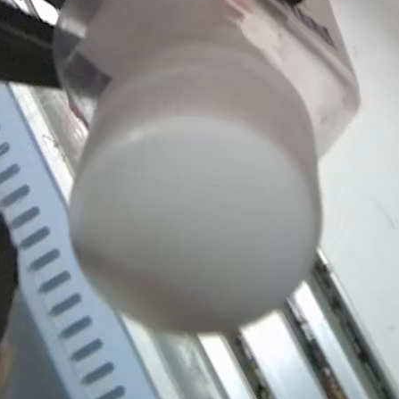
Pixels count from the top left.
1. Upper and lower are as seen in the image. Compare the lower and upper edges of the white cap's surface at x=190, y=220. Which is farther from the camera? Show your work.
Normal (right, down, forward): x=-0.09, y=0.60, z=-0.79
Result: the lower edge
